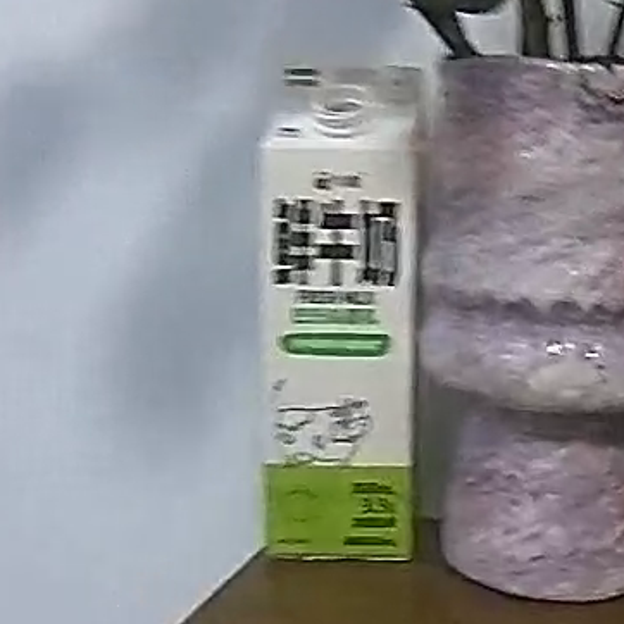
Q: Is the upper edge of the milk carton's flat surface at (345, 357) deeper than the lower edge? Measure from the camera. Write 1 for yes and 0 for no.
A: 0
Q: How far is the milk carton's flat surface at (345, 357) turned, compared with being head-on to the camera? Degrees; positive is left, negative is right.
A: 8
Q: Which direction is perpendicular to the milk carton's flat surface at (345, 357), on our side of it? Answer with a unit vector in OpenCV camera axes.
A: [-0.15, 0.18, -0.97]
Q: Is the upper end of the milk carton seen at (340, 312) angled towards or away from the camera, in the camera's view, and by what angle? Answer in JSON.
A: {"direction": "towards", "degrees": 10}
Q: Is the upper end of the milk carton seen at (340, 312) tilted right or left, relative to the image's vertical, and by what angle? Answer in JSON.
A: {"direction": "right", "degrees": 1}
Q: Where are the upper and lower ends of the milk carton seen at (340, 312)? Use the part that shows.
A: (348, 67) and (342, 557)
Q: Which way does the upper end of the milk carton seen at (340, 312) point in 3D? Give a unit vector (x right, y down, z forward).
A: [0.00, -0.99, -0.17]
